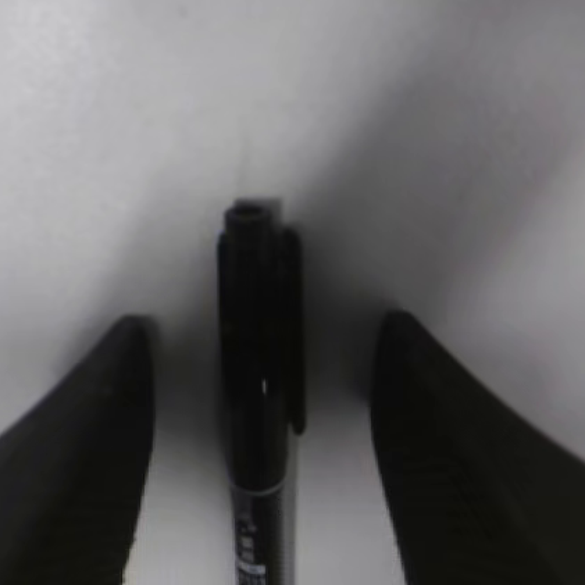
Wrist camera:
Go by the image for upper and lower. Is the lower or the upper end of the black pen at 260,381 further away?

The lower end

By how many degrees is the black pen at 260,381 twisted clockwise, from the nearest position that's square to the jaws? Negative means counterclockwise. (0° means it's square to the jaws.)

1

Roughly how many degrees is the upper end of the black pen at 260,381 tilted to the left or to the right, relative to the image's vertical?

To the right by 1°

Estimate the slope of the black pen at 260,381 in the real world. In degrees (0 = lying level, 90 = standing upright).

2°

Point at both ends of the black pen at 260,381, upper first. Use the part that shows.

263,203 and 258,584

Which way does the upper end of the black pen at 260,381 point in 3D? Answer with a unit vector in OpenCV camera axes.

[0.03, -0.91, -0.42]

